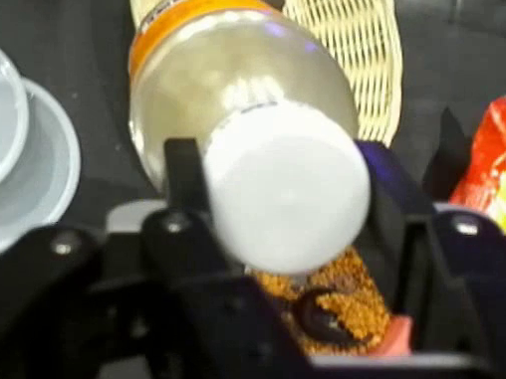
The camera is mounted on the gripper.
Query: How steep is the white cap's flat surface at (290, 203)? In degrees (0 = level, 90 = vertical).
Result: 5 degrees
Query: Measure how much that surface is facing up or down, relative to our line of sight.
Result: 5 degrees down
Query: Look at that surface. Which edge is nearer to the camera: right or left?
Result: The left edge
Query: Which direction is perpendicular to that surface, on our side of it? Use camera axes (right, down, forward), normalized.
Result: [0.19, 0.07, -0.98]
